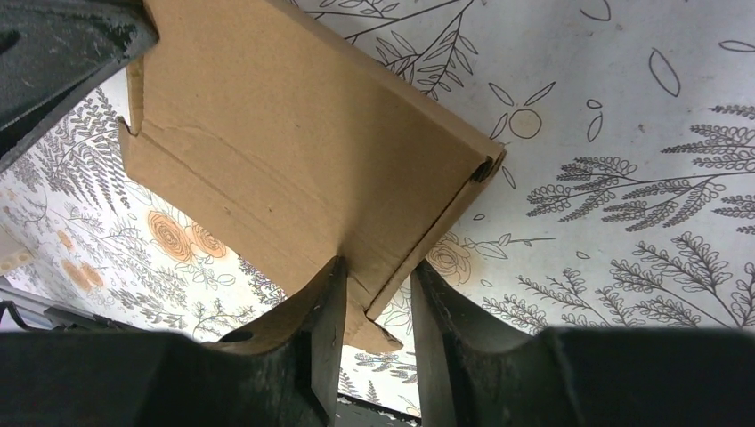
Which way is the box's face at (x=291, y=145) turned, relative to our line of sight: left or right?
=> Left.
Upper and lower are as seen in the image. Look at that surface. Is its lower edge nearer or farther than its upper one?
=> Farther.
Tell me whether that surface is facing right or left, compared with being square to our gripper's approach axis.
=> Left.
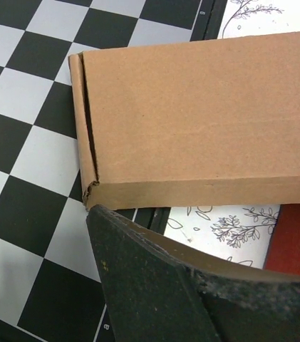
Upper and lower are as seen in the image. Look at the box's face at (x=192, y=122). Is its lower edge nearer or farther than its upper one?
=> Nearer.
